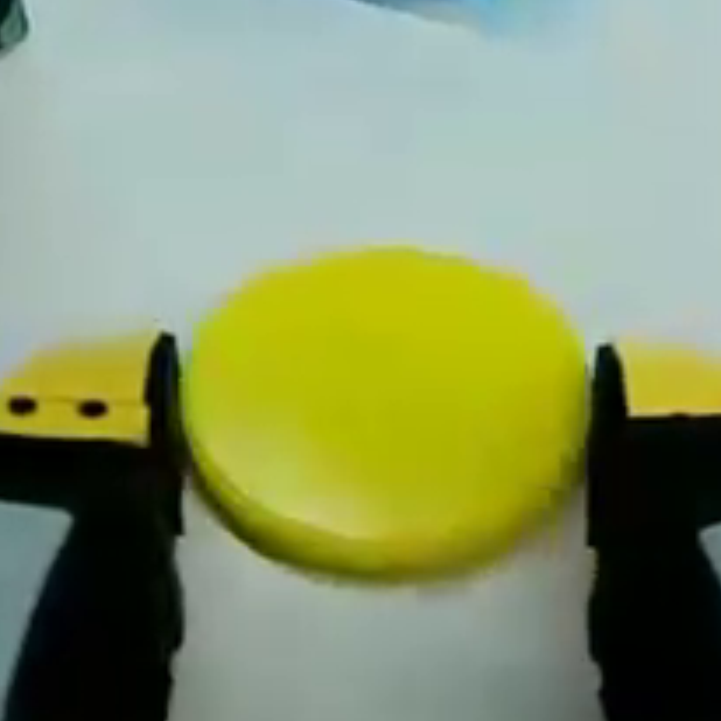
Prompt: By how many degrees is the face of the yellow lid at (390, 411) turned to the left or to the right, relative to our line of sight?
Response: 3° to the right

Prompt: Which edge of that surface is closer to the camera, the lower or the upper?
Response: The lower edge

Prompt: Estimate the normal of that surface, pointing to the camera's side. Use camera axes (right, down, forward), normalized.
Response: [0.01, -0.58, -0.82]

